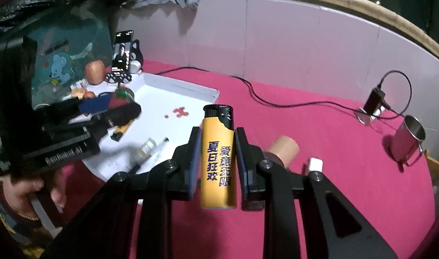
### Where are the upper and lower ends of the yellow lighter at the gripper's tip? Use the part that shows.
(x=219, y=104) and (x=217, y=208)

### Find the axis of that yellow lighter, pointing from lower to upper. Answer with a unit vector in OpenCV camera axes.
(0.01, -0.93, 0.37)

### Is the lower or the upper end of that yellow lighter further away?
Upper

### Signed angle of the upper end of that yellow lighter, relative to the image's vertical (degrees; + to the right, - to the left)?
1

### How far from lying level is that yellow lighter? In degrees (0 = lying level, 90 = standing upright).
20 degrees

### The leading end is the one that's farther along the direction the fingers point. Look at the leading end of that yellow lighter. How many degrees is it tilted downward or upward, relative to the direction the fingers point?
Up by 39 degrees

